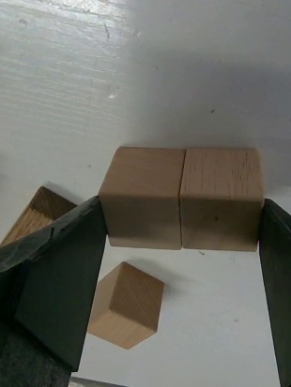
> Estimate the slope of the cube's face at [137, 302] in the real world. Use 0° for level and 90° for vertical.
90°
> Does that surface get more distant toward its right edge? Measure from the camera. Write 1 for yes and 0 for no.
1
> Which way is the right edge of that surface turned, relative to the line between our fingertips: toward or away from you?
away
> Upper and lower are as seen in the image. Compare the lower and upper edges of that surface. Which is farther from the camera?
upper
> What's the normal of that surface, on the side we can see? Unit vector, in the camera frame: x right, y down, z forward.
x=0.52, y=-0.55, z=-0.66
